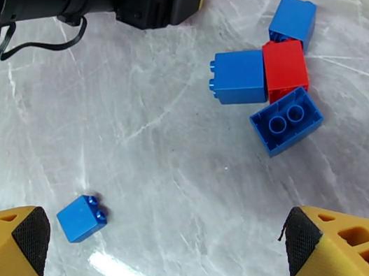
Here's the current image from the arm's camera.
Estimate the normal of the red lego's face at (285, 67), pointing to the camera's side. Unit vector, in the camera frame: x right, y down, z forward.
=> x=-0.29, y=-0.23, z=-0.93
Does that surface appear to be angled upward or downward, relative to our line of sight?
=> Upward.
